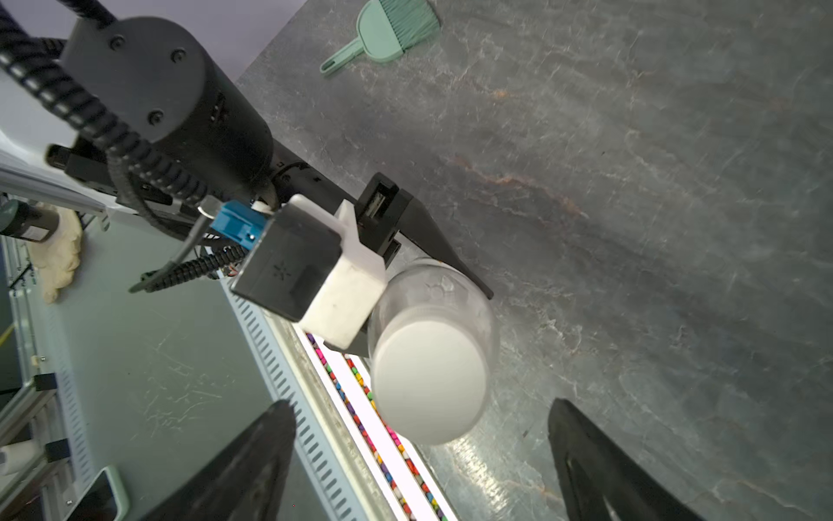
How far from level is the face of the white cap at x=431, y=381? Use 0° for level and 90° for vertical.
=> 26°
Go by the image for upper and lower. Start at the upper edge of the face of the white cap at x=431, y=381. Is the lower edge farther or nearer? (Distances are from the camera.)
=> farther
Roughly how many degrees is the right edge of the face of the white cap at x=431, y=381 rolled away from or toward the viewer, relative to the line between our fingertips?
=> 5° toward the viewer
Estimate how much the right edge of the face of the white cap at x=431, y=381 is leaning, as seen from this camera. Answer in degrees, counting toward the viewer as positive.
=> 4
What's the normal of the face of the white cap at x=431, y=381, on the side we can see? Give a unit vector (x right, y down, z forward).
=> (-0.10, 0.22, -0.97)
